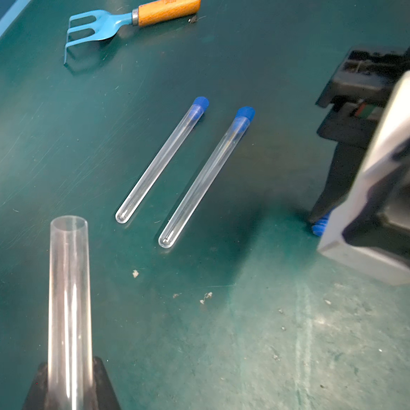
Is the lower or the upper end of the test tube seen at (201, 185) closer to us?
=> the lower end
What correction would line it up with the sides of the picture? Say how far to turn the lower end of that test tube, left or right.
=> turn it right by 33 degrees
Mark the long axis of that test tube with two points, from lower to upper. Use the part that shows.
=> (161, 246) and (251, 107)
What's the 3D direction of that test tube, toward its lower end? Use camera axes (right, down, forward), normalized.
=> x=-0.44, y=0.76, z=-0.48
